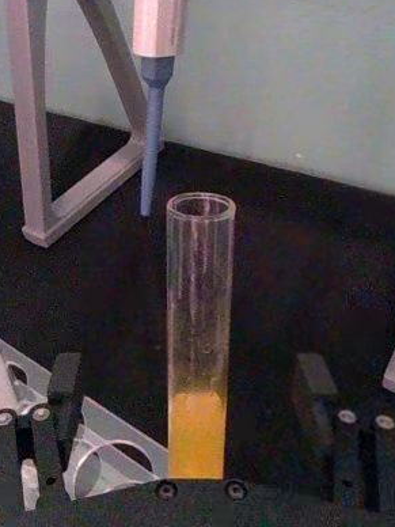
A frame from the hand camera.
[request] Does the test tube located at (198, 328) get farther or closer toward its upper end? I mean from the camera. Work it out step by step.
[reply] Ends: upper (200, 193); lower (196, 478)
Axis, lower to upper (right, down, forward): x=0.02, y=-0.87, z=-0.49
Result: Closer.
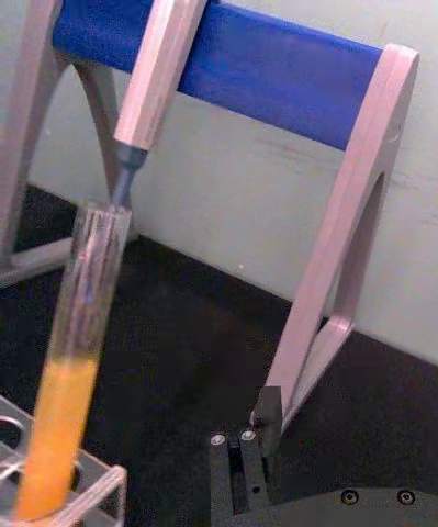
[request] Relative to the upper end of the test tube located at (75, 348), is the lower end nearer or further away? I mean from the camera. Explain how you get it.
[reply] Ends: lower (38, 519); upper (105, 203)
Axis, upper to lower (right, down, forward): x=-0.23, y=0.95, z=0.22
Result: Further away.
